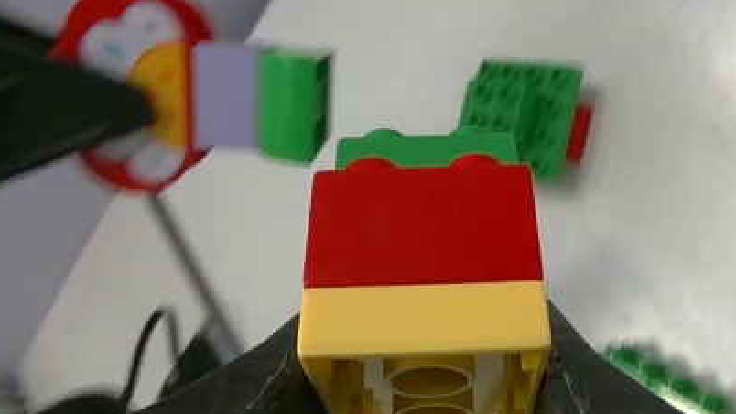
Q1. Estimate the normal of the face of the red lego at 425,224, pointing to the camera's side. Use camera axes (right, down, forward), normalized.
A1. x=-0.11, y=-0.59, z=-0.80

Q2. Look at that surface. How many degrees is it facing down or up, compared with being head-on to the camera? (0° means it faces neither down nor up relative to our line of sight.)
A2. 35 degrees up

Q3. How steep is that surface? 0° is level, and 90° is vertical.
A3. 43 degrees

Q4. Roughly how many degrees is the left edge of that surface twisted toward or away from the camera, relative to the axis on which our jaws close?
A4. 0 degrees

